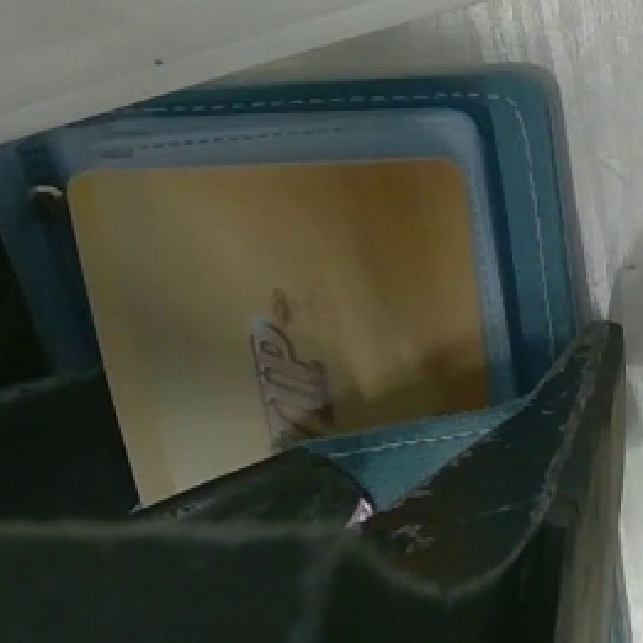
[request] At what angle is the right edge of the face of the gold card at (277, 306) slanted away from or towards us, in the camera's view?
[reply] 20 degrees towards us.
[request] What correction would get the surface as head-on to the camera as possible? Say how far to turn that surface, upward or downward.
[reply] Turn it 22 degrees upward.
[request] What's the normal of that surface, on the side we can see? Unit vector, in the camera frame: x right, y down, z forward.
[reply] [-0.29, 0.36, -0.89]
